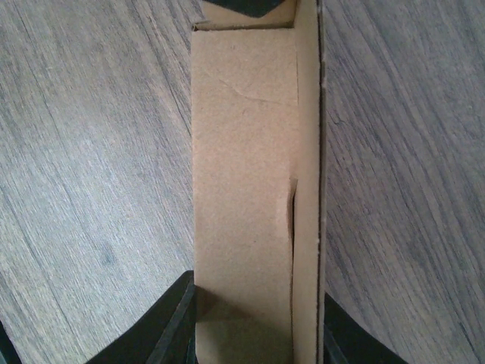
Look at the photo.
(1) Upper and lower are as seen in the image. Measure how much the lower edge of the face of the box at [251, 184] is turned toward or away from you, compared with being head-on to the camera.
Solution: Toward me by 2 degrees
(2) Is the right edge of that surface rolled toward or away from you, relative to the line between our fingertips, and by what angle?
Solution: Toward me by 1 degree
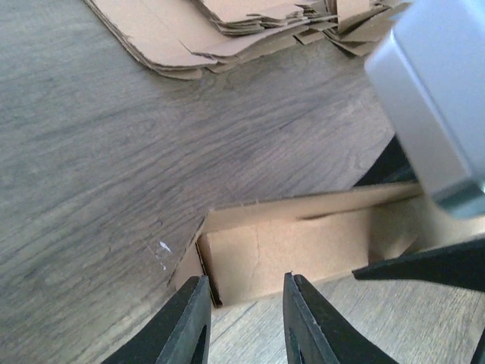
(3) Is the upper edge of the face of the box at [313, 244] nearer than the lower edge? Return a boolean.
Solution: False
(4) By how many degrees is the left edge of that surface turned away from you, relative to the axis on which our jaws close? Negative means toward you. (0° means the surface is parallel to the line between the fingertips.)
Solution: -18
